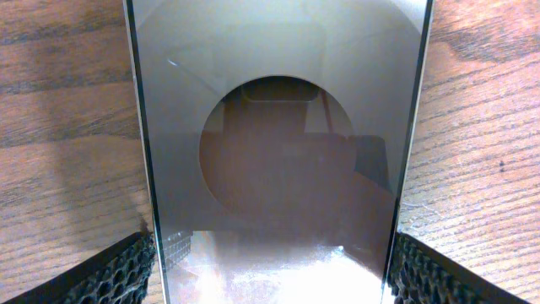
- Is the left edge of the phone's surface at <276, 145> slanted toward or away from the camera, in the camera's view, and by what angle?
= 4° toward the camera
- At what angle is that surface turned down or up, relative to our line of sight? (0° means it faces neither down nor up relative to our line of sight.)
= 16° down
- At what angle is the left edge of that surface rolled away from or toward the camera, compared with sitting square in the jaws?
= 3° toward the camera
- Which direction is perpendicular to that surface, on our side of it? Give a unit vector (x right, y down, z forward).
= [0.05, 0.30, -0.95]
